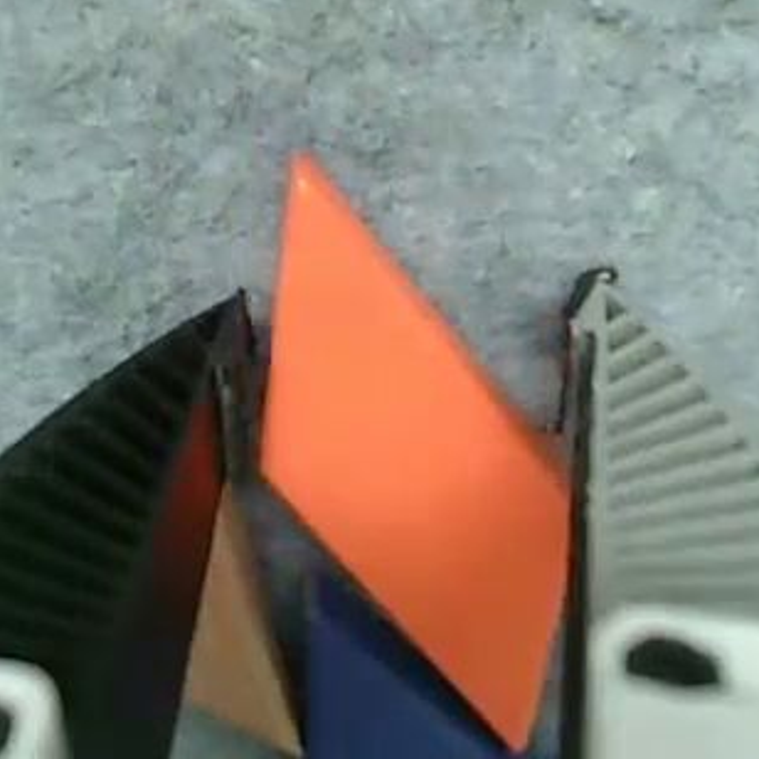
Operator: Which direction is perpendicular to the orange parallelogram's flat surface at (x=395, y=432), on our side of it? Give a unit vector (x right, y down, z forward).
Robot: [-0.01, 0.43, -0.90]
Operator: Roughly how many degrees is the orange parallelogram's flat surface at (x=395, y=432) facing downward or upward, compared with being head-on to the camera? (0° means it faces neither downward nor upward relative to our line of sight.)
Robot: Downward by 28 deg
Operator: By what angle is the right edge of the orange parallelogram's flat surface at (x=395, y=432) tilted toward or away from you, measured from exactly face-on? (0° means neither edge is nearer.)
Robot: 0 deg
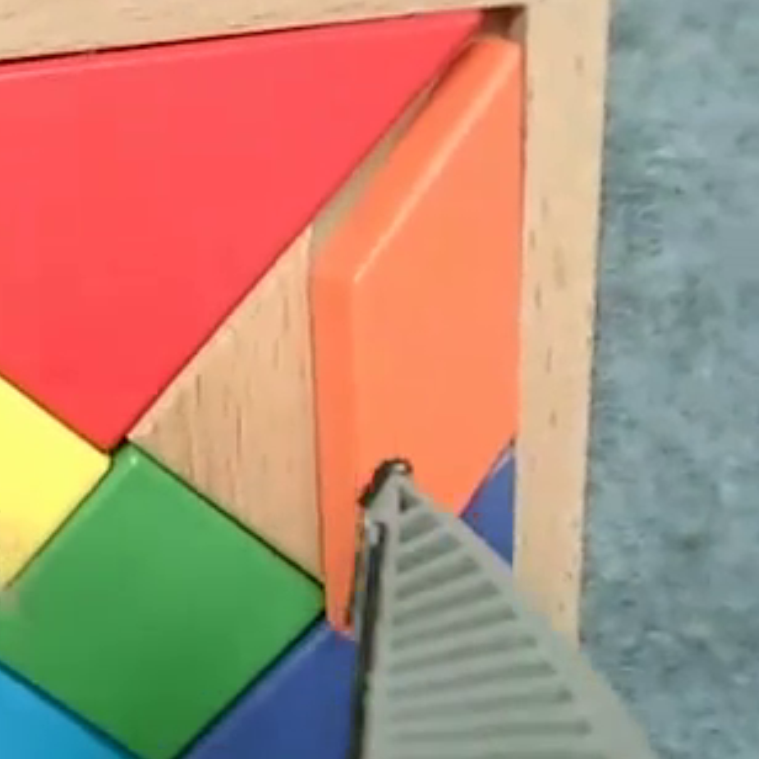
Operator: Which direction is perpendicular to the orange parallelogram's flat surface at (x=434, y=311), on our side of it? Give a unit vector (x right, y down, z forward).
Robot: [0.39, 0.28, -0.88]
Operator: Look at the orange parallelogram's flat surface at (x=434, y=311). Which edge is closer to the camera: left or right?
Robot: The left edge
